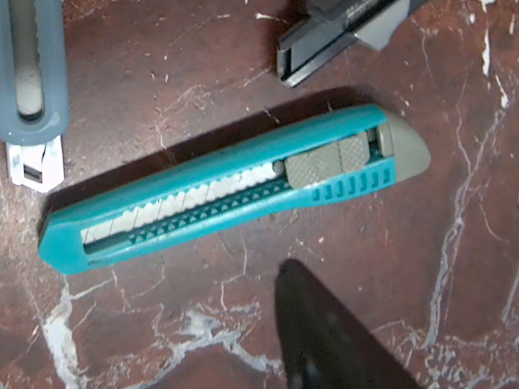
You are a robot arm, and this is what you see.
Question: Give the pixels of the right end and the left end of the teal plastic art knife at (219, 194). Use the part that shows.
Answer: (418, 129) and (39, 252)

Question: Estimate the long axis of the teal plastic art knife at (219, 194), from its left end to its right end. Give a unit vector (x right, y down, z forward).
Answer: [0.91, -0.32, 0.27]

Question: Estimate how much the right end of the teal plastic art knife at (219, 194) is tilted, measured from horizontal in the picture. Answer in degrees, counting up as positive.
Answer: 18

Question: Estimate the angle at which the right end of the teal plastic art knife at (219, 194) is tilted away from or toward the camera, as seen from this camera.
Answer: 14 deg away

